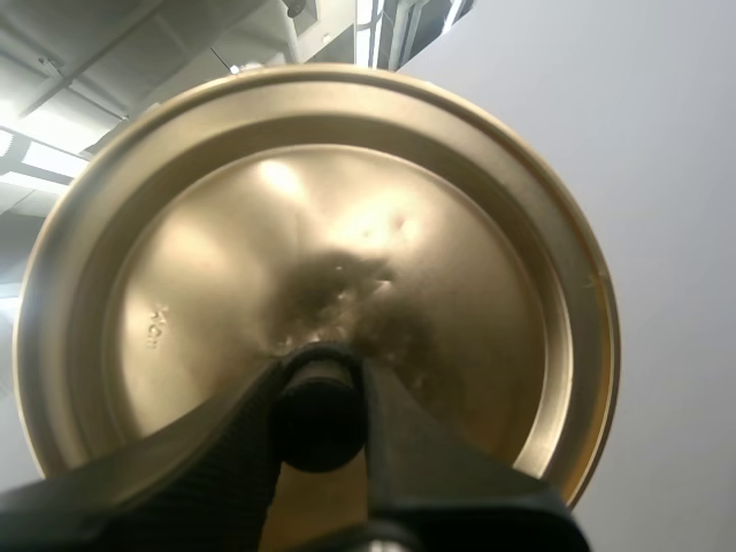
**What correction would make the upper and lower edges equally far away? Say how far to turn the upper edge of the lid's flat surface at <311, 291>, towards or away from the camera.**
turn it 5 deg away from the camera

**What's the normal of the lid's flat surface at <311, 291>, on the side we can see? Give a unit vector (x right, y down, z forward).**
[0.03, 0.05, -1.00]

